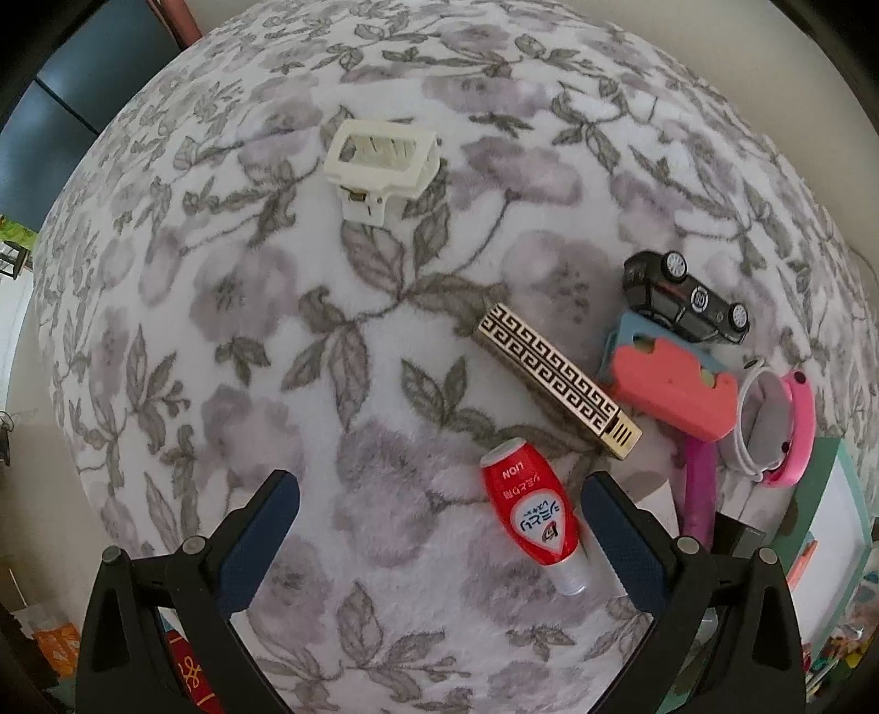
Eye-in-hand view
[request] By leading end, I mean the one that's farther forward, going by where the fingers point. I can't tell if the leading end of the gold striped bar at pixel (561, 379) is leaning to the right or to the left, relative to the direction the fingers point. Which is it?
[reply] Left.
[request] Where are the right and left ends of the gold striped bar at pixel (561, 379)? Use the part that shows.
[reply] (632, 448) and (485, 313)
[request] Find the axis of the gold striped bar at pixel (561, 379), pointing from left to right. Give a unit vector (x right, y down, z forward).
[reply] x=0.75, y=0.65, z=-0.13
